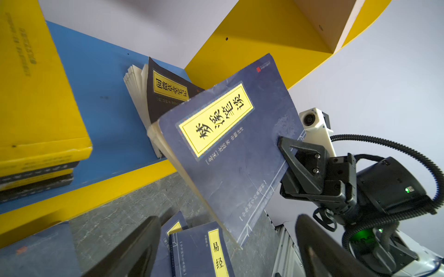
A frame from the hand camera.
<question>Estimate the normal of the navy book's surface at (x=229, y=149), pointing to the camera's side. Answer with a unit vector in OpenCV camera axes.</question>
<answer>[0.63, -0.19, -0.75]</answer>
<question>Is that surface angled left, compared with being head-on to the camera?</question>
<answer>No.</answer>
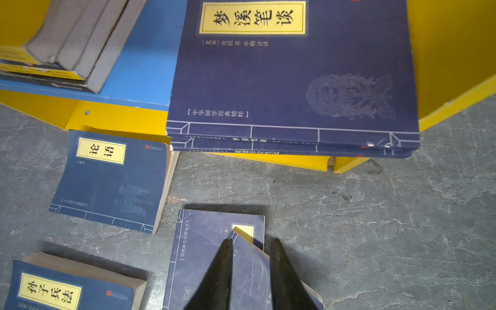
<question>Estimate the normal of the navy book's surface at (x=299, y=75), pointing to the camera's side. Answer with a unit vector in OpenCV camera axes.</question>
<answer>[-0.05, -0.23, -0.97]</answer>
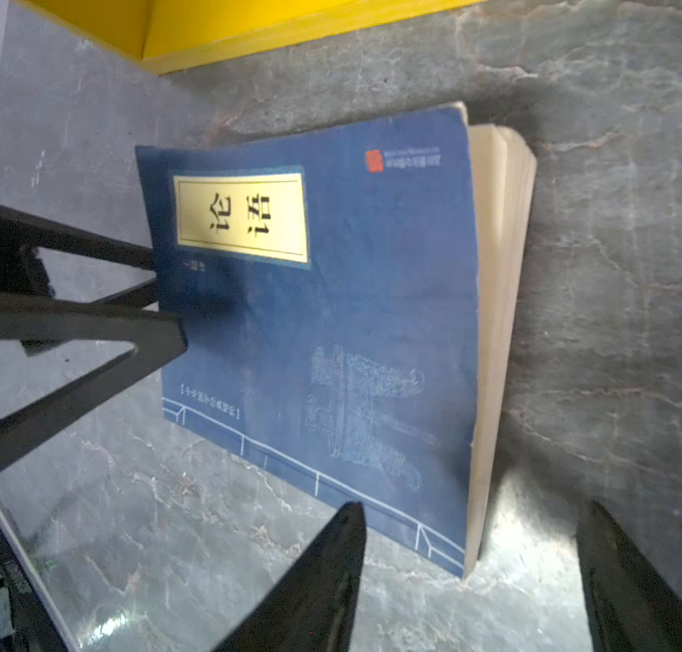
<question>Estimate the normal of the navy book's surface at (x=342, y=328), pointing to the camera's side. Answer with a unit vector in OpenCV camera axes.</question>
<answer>[-0.72, 0.14, -0.68]</answer>
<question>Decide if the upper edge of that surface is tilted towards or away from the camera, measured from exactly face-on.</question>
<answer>Towards.</answer>
